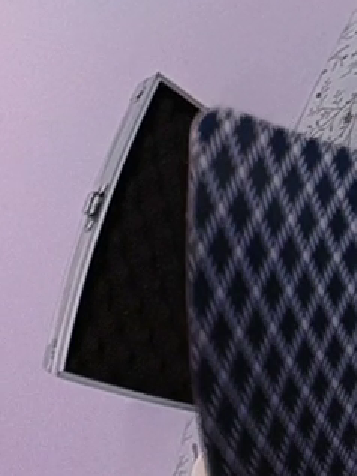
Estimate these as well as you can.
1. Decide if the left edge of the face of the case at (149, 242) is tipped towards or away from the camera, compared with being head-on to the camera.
Towards the camera
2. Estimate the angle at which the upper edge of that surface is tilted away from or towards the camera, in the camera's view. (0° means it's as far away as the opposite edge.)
Away from the camera by 1°
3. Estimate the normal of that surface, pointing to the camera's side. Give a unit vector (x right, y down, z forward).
[0.62, -0.01, -0.79]
